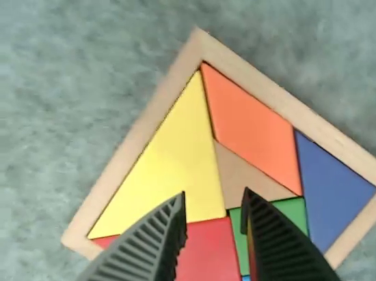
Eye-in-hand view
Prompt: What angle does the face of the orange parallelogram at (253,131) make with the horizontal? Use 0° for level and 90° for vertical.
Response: 3°

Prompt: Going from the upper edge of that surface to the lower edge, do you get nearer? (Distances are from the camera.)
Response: no

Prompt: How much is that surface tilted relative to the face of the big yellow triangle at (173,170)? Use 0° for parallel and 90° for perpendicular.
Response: 2°

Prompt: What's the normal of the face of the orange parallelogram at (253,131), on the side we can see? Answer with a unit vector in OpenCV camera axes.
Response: x=-0.06, y=0.18, z=-0.98

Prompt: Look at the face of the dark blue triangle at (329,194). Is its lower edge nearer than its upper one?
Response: no

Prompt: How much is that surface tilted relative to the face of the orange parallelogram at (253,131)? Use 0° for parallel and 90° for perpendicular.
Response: 2°

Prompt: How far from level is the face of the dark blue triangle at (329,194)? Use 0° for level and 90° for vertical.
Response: 1°

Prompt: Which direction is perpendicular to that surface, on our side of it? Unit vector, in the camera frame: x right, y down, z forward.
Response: x=-0.09, y=0.19, z=-0.98

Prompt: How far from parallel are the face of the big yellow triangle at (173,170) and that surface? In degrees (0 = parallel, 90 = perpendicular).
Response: 3°

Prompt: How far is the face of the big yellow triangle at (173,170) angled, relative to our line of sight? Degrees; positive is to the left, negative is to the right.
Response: 6

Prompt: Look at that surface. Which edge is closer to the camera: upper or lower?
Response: upper

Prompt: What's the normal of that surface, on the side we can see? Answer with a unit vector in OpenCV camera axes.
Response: x=-0.05, y=0.16, z=-0.99

